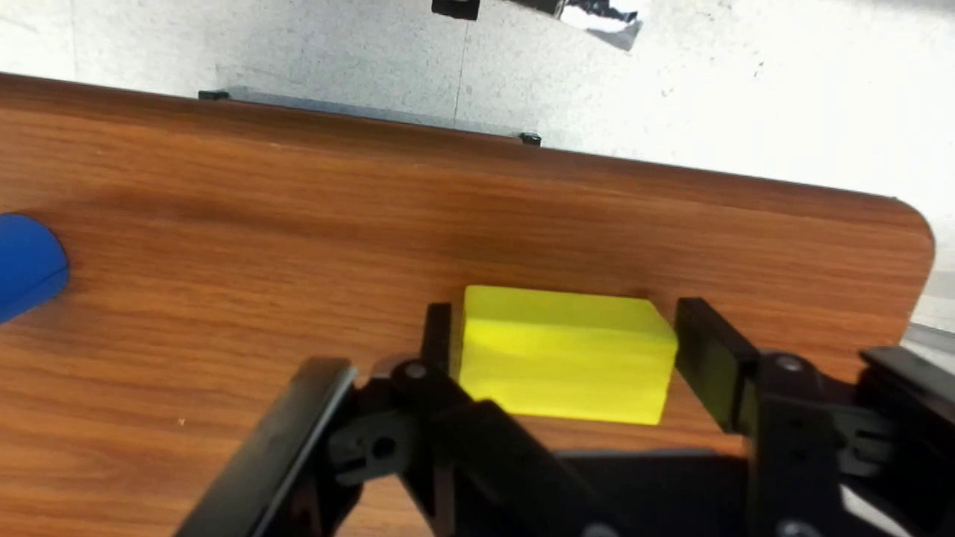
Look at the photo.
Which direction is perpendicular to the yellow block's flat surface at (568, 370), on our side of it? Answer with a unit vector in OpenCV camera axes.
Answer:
x=0.02, y=0.31, z=-0.95
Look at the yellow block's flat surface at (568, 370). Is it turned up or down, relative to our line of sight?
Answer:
down
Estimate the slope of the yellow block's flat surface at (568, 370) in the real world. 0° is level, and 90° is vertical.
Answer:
2°
